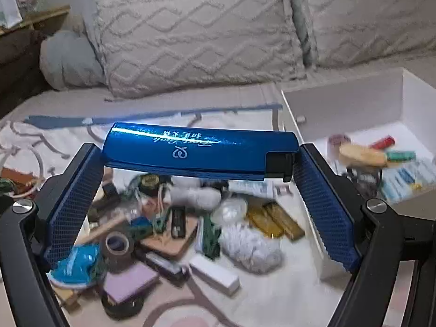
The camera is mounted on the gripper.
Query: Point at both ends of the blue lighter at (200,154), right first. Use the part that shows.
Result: (300,156) and (101,145)
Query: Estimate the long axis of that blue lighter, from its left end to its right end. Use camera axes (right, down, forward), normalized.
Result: x=1.00, y=0.05, z=-0.04
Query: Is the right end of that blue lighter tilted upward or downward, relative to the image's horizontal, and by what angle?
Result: down by 3°
